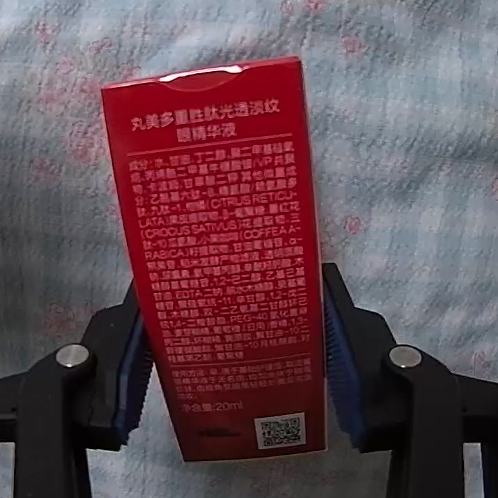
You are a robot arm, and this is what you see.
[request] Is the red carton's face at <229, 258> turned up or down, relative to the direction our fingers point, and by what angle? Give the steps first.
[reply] Normal (right, down, forward): (0.04, 0.35, -0.94)
Fingers: (-0.03, -0.44, 0.90)
Result: Up by 6 degrees
